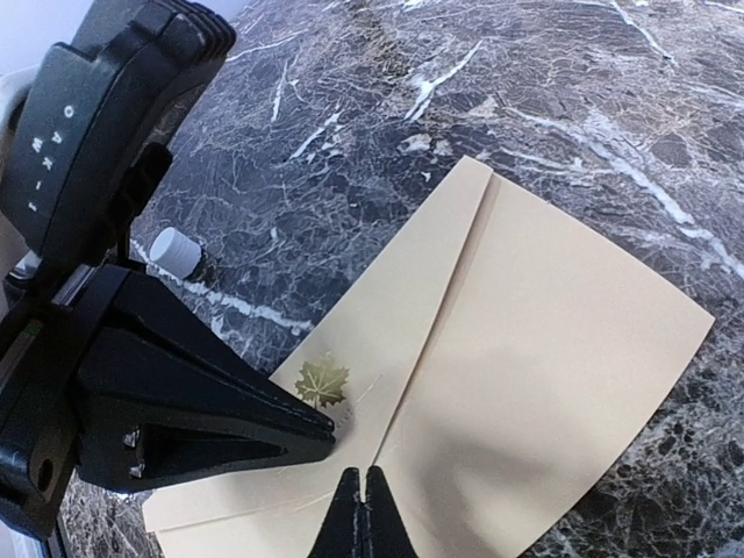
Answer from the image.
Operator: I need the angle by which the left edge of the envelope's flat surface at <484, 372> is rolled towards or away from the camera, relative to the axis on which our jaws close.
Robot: away by 28°
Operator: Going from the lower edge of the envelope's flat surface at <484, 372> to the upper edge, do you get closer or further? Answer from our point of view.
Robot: further
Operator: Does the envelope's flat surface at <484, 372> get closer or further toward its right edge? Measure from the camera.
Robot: closer
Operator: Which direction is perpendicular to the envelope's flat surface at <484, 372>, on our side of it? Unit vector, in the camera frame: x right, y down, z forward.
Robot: x=-0.45, y=-0.42, z=-0.79
